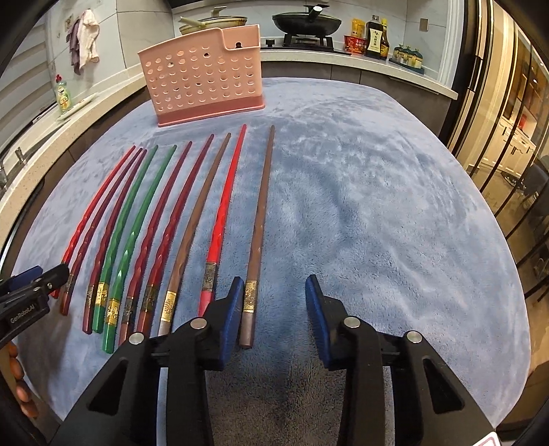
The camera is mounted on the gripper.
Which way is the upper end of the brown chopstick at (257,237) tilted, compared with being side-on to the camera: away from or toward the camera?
away from the camera
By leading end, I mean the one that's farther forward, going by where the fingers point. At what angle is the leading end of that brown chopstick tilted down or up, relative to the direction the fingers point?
up by 38 degrees
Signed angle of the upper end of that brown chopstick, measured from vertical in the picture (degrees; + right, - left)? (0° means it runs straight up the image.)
7
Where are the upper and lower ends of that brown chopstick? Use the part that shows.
(273,125) and (245,349)
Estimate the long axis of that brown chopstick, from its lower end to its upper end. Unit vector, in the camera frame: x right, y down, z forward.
(0.05, -0.77, 0.64)
